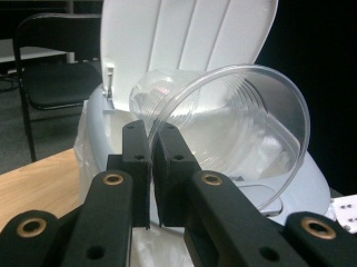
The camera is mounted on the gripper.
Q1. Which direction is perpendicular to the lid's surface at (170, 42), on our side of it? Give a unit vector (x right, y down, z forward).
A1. [0.39, 0.60, -0.70]

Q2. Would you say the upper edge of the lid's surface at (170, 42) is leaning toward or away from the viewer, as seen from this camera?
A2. toward the viewer

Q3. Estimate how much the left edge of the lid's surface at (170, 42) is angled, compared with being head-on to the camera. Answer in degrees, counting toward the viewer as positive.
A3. 23

